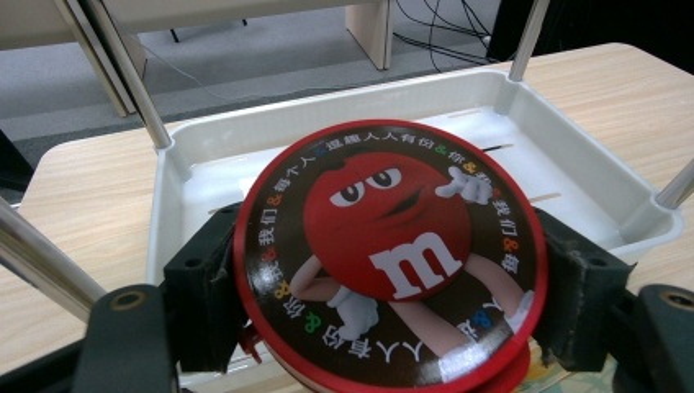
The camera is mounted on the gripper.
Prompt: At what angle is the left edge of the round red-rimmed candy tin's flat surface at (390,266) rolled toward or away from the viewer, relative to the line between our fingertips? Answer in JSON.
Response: {"direction": "none", "degrees": 0}

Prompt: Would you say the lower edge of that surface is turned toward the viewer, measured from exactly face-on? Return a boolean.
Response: true

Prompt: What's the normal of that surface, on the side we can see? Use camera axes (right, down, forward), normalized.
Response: x=0.00, y=-0.54, z=-0.84

